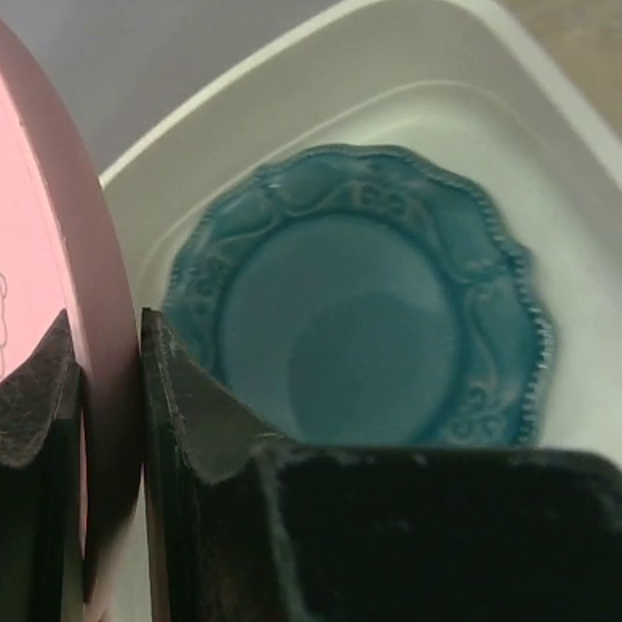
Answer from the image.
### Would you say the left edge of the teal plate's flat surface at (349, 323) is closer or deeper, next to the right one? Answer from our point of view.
deeper

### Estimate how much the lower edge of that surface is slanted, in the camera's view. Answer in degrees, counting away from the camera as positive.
-7

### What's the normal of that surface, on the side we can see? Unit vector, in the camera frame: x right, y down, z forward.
[-0.39, -0.12, -0.91]

